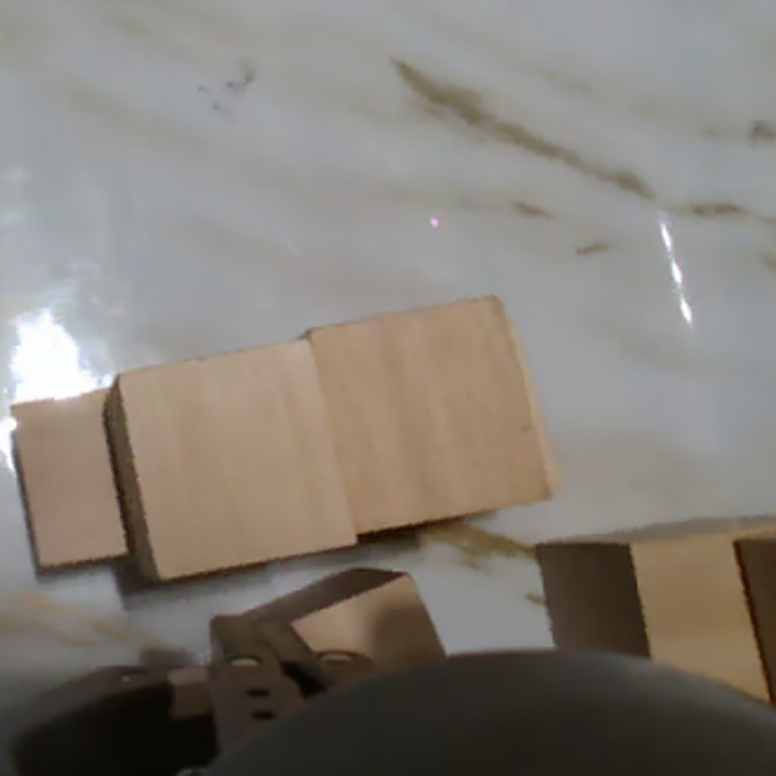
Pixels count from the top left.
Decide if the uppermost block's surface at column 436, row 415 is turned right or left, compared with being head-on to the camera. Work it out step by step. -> Normal (right, down, forward): x=0.28, y=-0.12, z=-0.95
Result: Right.
